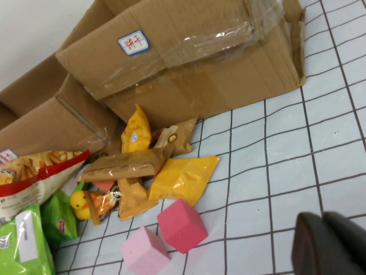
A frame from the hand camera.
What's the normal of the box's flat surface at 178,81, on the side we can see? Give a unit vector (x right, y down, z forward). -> (-0.14, 0.81, -0.56)
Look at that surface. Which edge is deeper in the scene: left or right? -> The left edge.
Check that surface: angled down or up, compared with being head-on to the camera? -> Down.
